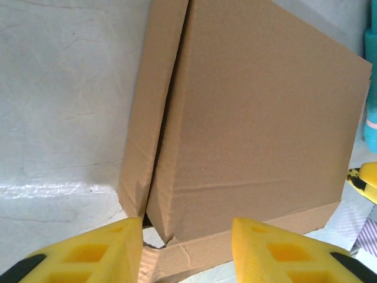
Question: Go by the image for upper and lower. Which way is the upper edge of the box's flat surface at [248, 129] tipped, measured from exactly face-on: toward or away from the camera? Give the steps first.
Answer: Normal (right, down, forward): (0.58, 0.21, -0.79)
Result: toward

